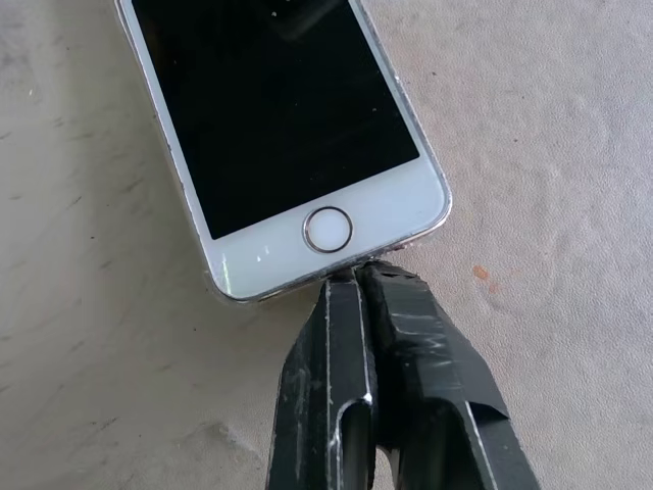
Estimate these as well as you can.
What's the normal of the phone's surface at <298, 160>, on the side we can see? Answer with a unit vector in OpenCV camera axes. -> [-0.01, -0.15, -0.99]
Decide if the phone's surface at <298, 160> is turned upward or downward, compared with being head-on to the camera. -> up
